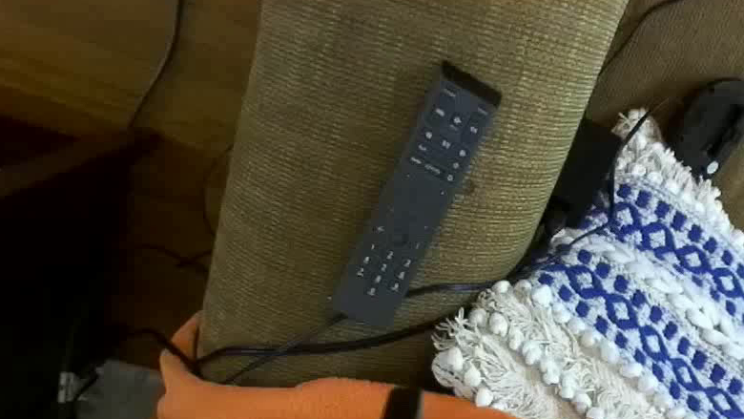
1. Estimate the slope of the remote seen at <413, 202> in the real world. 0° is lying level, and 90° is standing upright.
4°
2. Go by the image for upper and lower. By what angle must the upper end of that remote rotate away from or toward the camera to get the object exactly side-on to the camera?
turn it 8° away from the camera
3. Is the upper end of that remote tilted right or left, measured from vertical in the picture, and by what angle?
27° right
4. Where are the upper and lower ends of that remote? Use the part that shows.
<476, 79> and <354, 320>
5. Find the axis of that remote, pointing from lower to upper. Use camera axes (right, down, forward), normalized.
[0.45, -0.88, -0.16]
